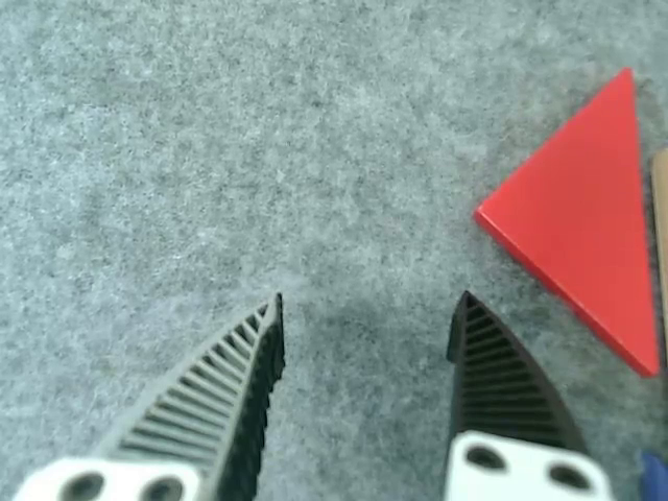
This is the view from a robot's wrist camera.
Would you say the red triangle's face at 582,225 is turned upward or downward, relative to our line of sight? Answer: upward
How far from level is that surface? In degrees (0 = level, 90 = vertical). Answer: 1°
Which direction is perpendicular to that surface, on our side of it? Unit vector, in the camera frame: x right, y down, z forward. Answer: [-0.05, -0.22, -0.97]
